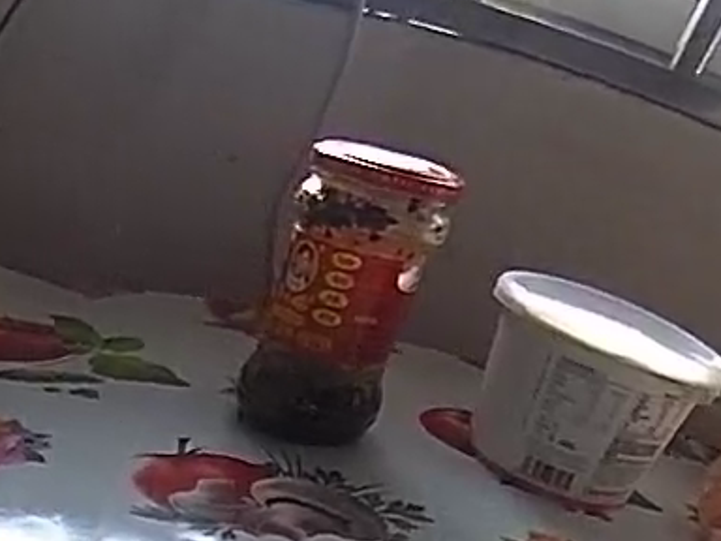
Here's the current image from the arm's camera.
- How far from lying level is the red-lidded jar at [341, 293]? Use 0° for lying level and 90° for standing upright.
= 89 deg
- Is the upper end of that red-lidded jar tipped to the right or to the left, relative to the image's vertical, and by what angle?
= 18 deg to the right
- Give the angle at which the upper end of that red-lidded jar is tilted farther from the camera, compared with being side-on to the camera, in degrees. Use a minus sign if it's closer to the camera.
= -15
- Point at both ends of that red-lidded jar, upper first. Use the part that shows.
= [390, 148] and [296, 442]
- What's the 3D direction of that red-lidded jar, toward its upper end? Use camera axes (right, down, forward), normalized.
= x=0.26, y=-0.94, z=-0.24
